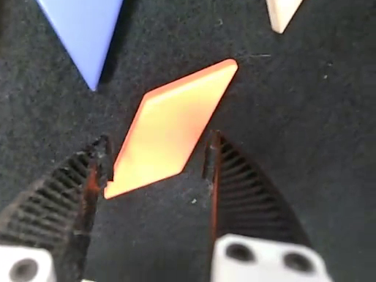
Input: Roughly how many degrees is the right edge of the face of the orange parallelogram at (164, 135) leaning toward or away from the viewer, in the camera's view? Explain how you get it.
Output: Normal (right, down, forward): x=0.17, y=0.55, z=-0.82
Result: away by 8°
